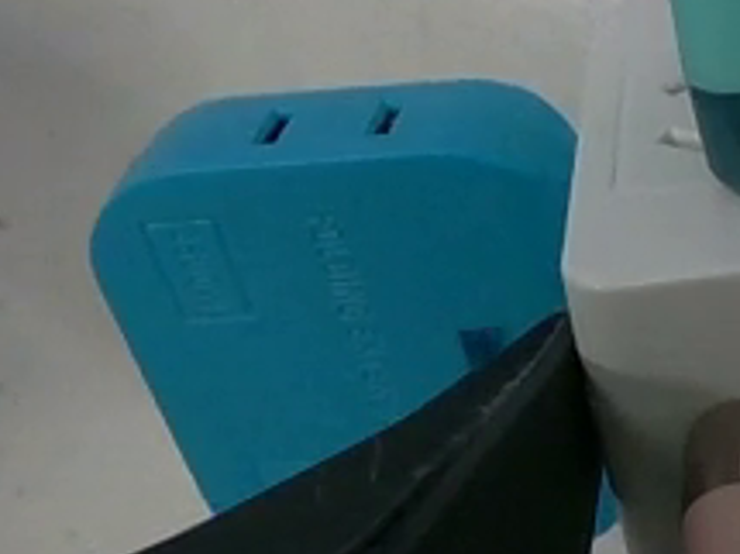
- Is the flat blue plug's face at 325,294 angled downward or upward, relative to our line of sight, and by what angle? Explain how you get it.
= Normal (right, down, forward): x=-0.23, y=0.58, z=-0.78
Result: Downward by 37 degrees.
